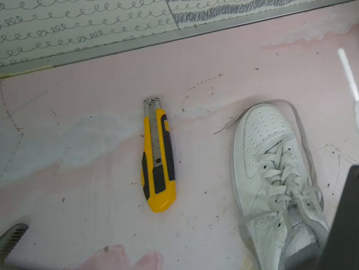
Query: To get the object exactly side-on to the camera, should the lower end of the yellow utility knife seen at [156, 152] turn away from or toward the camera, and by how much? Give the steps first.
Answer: Ends: lower [160, 212]; upper [153, 97]
Axis, upper to lower (right, down, forward): x=0.17, y=0.89, z=-0.43
Result: turn it 24 degrees away from the camera
